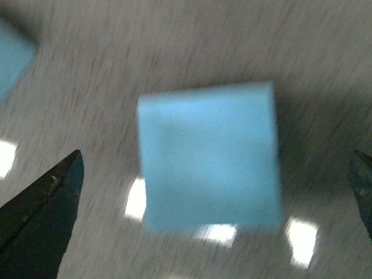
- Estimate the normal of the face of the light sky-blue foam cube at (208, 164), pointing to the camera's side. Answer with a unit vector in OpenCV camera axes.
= (-0.17, 0.02, -0.99)
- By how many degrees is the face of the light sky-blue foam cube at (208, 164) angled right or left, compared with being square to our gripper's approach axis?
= left by 13°
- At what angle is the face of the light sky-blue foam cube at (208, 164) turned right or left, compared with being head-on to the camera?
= left by 6°
